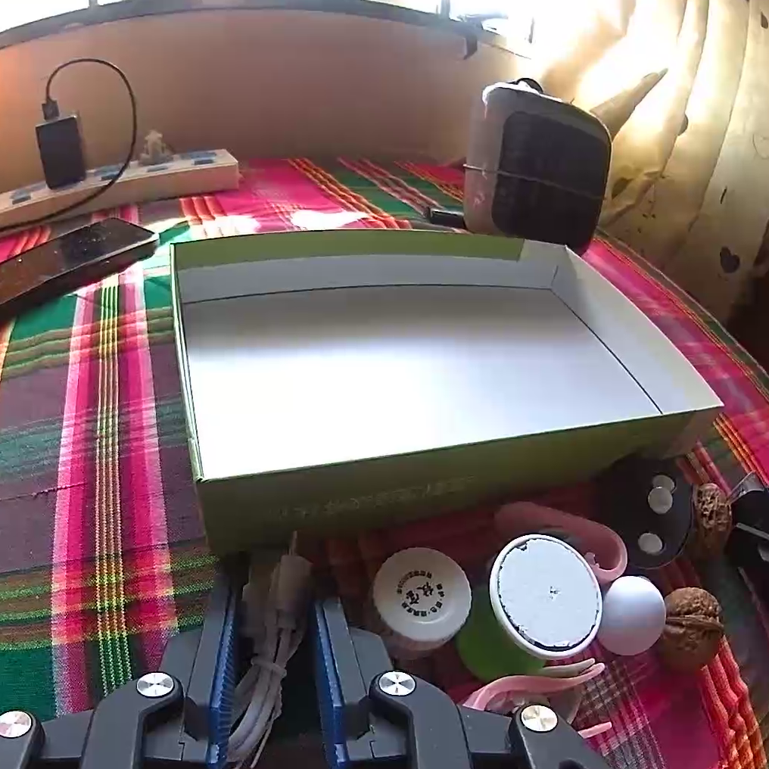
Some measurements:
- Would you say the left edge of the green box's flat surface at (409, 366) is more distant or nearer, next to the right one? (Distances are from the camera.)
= Nearer.
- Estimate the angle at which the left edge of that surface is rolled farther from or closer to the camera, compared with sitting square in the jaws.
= 0°.
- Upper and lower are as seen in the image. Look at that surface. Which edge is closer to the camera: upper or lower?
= Lower.
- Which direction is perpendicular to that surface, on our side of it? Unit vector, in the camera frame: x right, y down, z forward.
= [0.19, -0.74, -0.64]
